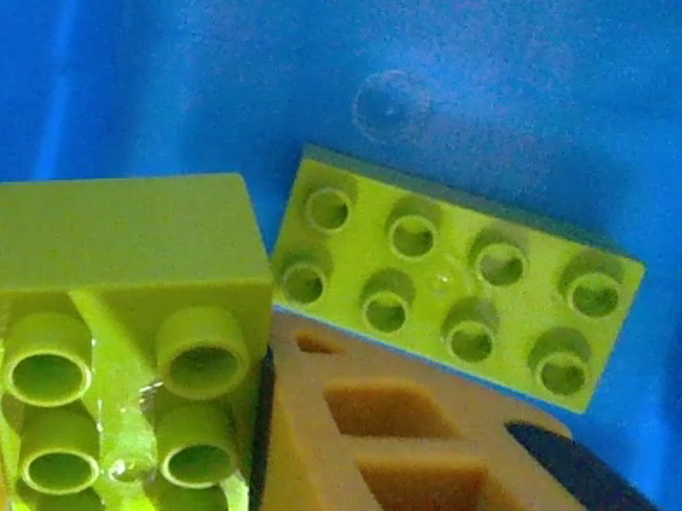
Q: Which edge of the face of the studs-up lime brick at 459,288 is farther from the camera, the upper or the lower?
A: The lower edge.
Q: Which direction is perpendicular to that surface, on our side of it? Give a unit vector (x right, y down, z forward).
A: (0.03, 0.30, -0.95)
